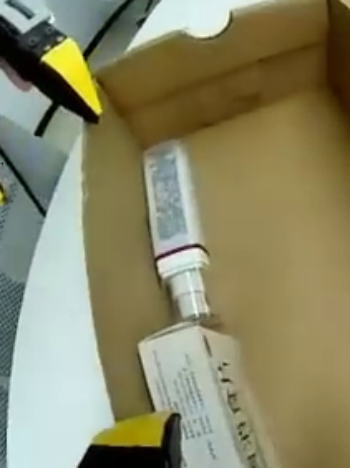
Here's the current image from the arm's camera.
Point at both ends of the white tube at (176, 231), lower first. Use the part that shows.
(193, 321) and (165, 141)
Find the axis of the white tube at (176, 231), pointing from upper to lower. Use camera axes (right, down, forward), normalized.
[0.15, 0.90, -0.42]
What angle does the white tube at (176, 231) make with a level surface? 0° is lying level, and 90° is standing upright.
4°
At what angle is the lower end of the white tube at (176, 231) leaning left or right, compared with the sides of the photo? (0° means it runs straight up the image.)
9° right
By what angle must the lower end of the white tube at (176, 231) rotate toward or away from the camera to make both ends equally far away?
turn it 27° away from the camera
